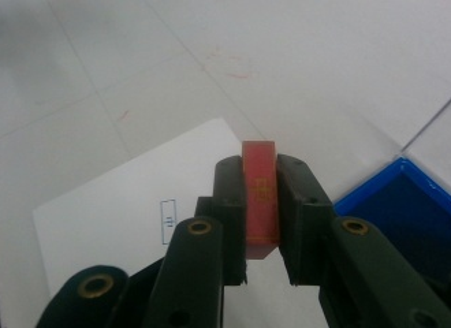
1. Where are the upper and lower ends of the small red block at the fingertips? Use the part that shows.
260,141 and 264,259
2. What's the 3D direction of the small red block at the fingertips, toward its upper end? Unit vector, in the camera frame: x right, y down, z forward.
(0.01, -0.91, 0.42)
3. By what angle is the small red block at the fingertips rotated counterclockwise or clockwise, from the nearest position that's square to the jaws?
0 degrees
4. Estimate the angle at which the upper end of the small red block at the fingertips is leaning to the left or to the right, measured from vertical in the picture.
2 degrees left
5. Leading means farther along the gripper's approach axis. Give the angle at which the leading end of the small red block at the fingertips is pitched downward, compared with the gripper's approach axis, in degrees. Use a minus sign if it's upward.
-47
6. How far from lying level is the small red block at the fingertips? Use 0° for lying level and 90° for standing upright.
6 degrees
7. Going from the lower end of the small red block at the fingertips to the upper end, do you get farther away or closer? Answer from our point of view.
farther away
